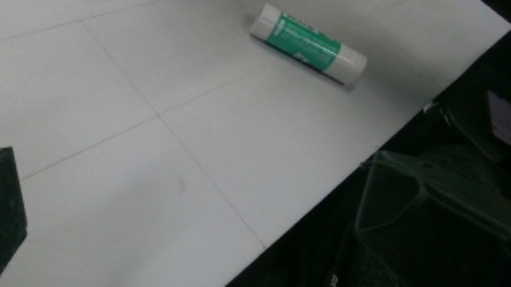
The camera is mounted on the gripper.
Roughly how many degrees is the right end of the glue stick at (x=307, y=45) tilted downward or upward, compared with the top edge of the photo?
Down by 28°.
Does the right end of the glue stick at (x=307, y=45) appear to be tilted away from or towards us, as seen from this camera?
Away.
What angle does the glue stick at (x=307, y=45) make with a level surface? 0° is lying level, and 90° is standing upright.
1°.
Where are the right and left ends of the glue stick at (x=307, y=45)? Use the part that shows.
(x=361, y=74) and (x=256, y=18)
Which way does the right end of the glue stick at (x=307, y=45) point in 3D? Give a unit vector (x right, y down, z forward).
[0.86, 0.45, 0.23]
